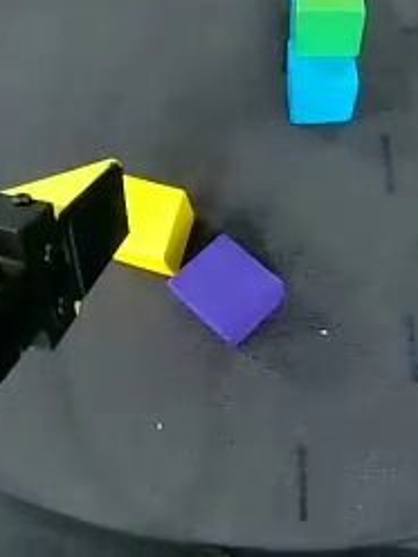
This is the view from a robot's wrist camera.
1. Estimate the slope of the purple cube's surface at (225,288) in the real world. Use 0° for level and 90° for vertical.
1 deg.
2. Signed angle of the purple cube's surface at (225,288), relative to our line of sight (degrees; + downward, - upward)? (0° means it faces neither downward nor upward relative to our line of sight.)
-11
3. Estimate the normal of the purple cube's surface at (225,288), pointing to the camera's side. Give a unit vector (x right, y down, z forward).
[-0.13, -0.21, -0.97]
